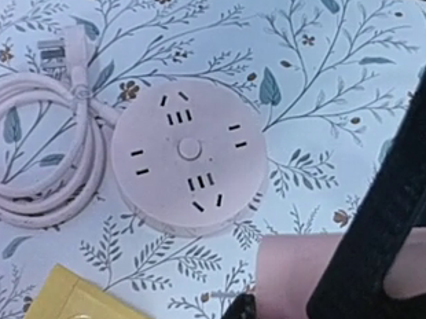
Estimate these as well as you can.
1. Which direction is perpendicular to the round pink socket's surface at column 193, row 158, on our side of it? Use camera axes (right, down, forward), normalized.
(0.09, -0.35, -0.93)
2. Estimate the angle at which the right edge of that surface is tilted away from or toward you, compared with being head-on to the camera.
3° away.
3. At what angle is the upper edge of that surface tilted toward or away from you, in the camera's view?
21° away.
